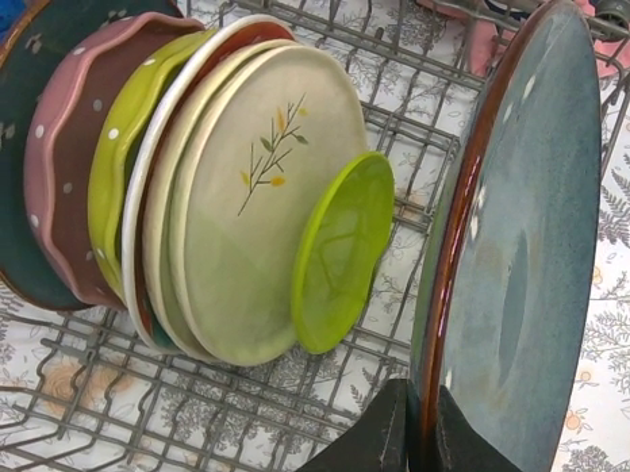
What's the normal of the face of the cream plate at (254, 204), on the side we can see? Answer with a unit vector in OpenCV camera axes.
x=0.84, y=0.24, z=-0.48
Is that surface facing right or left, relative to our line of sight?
Right.
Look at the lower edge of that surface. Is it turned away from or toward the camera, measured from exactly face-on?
Away from the camera.
